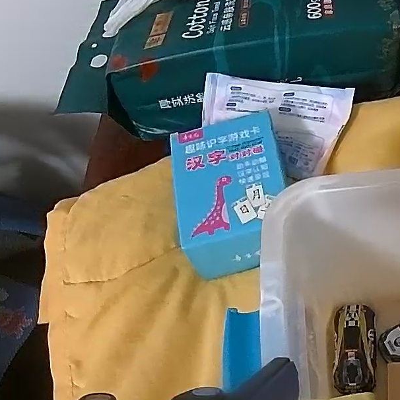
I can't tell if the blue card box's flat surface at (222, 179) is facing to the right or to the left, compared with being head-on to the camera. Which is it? left
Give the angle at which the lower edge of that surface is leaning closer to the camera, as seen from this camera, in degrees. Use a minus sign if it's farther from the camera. 32
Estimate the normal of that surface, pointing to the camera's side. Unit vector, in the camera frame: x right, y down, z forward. [-0.29, -0.47, -0.83]
